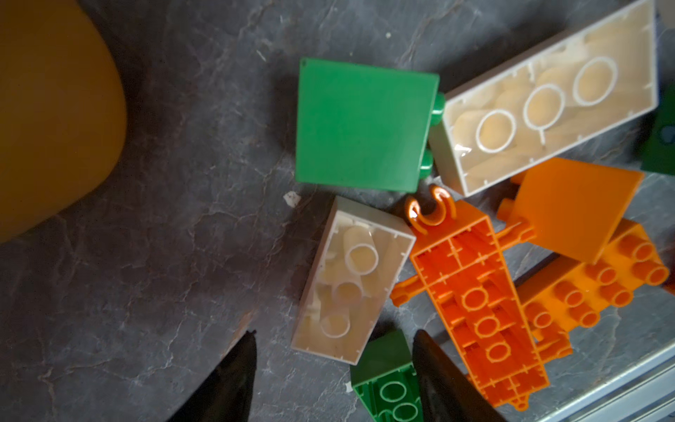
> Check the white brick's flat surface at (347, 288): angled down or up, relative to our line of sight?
down
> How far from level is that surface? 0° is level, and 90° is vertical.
1 deg
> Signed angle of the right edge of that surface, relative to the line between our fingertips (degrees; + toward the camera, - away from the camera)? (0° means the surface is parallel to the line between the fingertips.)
0
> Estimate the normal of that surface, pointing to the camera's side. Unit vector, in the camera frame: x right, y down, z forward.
x=0.01, y=0.33, z=-0.94
